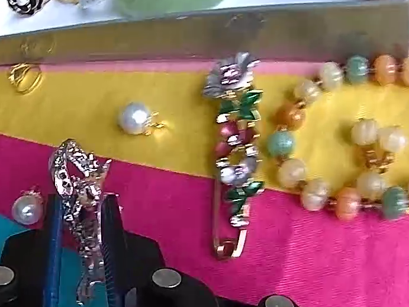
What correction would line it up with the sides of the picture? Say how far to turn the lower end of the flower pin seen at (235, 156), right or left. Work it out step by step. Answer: Ends: lower (229, 260); upper (233, 53)
Result: turn it right by 1 deg
